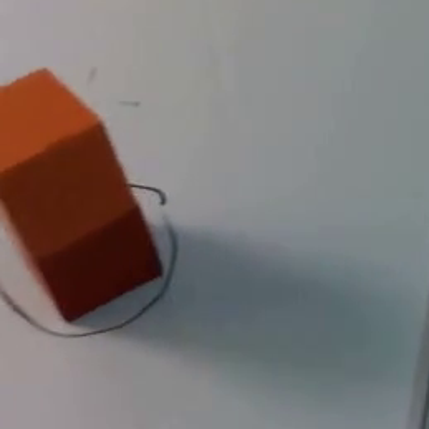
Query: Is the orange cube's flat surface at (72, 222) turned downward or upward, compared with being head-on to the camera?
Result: down
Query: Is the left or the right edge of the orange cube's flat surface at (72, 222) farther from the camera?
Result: right
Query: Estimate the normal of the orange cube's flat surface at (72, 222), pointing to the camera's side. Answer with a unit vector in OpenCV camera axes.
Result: (0.51, 0.56, -0.65)
